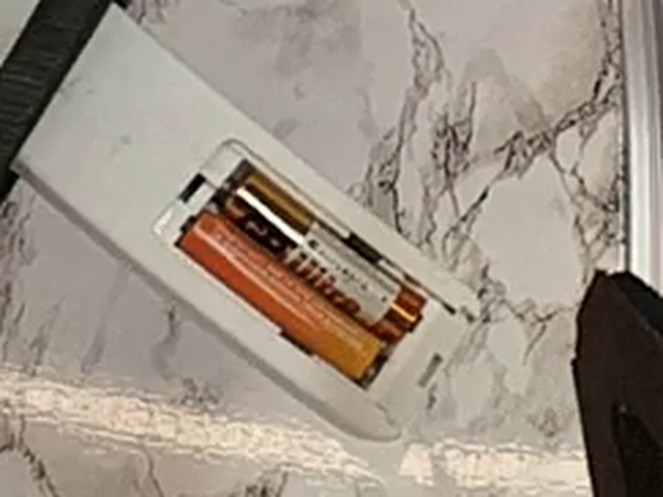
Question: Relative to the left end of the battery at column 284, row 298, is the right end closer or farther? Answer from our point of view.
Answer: Farther

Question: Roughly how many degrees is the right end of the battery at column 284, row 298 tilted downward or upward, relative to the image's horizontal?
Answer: Down by 39°

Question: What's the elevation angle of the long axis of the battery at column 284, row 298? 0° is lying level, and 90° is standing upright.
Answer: 22°

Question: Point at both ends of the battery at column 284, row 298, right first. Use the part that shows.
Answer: column 376, row 370 and column 193, row 224

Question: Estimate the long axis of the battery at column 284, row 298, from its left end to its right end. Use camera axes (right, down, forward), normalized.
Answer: x=0.76, y=0.63, z=0.17

